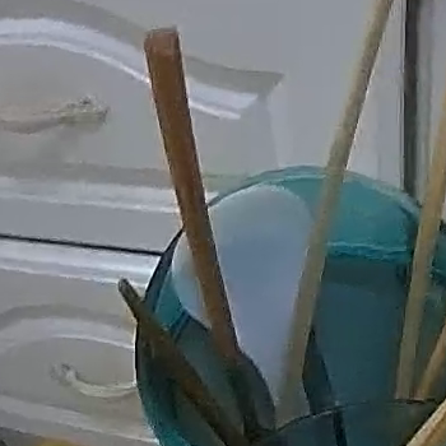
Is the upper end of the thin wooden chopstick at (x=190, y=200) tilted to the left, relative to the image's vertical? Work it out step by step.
Ends: upper (x=160, y=28); lower (x=233, y=370)
Result: yes
